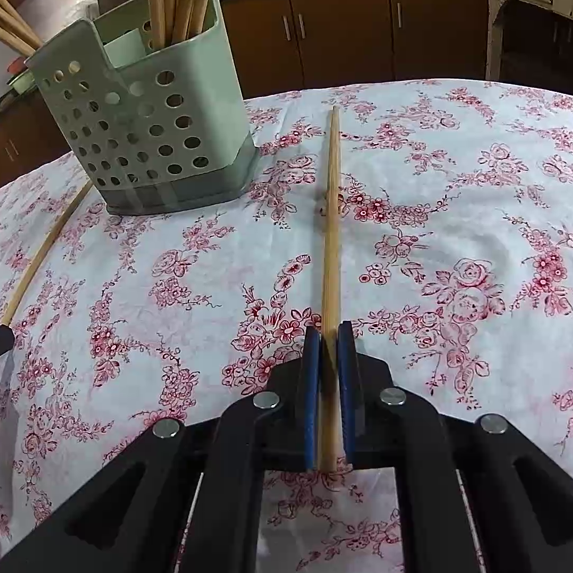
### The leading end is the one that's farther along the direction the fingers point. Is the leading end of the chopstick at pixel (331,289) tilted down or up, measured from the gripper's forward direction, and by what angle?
34° up

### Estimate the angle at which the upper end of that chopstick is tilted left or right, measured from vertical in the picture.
1° right

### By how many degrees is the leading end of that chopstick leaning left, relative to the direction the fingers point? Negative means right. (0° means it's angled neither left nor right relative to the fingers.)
-1

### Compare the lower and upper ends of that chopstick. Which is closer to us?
Lower

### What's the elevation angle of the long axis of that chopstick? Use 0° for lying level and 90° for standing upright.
1°

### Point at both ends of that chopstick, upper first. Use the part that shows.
(334,106) and (327,472)

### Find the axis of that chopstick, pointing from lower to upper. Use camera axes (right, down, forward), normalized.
[0.10, -0.81, 0.57]

